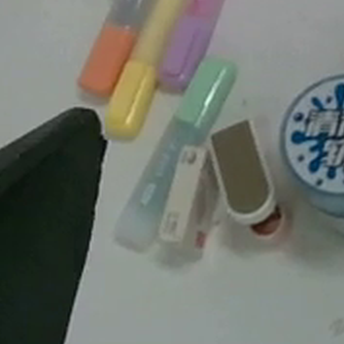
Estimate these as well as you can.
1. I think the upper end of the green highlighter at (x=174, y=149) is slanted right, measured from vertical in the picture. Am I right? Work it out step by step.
Ends: upper (x=224, y=59); lower (x=122, y=245)
Result: Yes.
